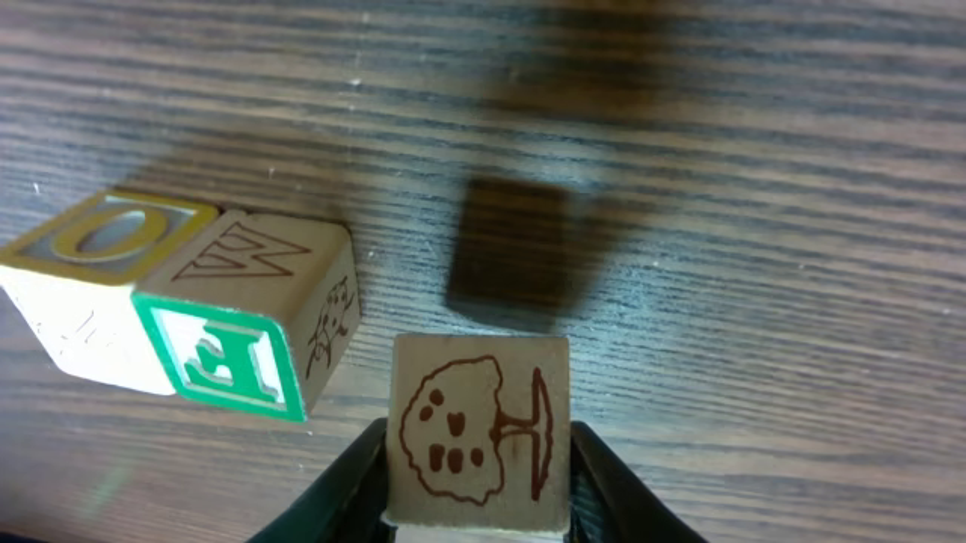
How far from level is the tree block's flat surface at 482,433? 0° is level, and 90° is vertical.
53 deg
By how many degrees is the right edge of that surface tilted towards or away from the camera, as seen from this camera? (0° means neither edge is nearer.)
towards by 2 deg
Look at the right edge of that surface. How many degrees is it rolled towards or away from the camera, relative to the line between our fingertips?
towards by 2 deg
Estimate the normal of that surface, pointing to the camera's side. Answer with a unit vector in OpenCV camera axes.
x=-0.03, y=-0.27, z=-0.96
